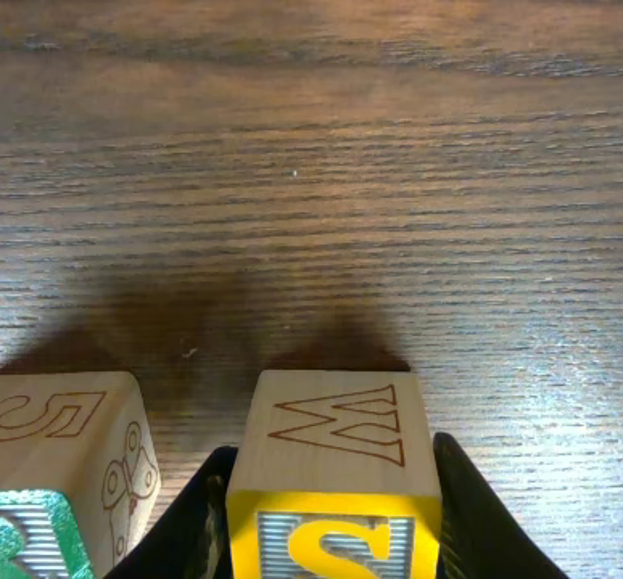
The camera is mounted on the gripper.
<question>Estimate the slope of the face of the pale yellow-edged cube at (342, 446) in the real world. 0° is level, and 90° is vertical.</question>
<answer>87°.</answer>
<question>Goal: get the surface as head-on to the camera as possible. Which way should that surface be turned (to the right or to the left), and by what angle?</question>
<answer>Turn it 2° left.</answer>
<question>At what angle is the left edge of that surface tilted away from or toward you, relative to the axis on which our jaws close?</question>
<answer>0°.</answer>
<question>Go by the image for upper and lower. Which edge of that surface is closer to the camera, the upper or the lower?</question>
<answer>Lower.</answer>
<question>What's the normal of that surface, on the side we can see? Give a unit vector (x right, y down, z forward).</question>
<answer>x=-0.01, y=-0.90, z=-0.43</answer>
